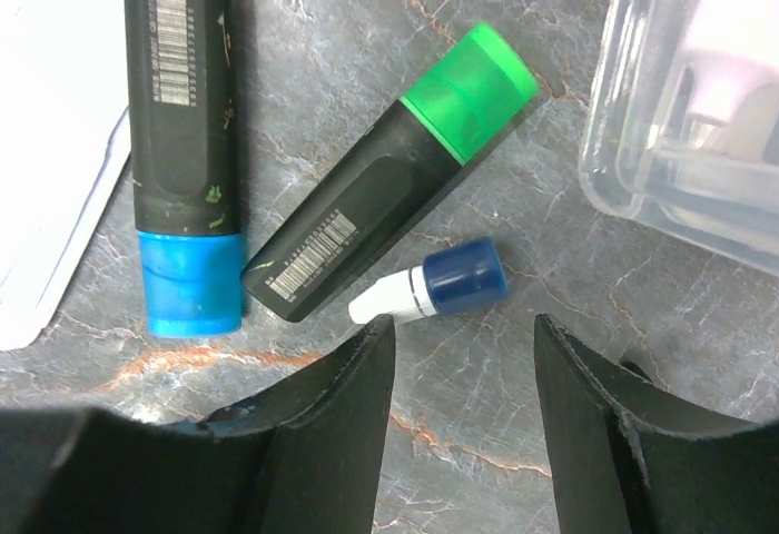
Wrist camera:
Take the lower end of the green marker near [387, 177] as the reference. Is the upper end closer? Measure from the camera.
Yes.
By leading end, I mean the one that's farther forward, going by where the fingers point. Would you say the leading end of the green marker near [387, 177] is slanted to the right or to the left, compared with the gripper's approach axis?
To the right.
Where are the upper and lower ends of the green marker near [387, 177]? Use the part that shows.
[512, 49] and [264, 304]
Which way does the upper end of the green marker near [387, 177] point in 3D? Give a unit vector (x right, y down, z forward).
[0.68, -0.69, -0.25]
